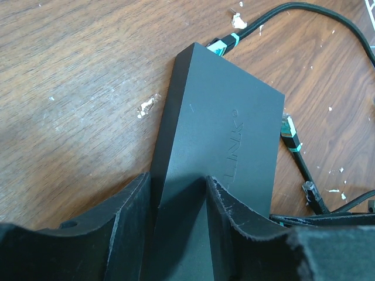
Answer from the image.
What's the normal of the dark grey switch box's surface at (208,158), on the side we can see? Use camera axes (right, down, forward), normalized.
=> x=0.54, y=-0.05, z=-0.84
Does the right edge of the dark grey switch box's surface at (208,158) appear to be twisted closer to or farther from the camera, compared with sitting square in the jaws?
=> Farther.
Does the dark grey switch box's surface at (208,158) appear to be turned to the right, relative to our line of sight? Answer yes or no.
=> Yes.
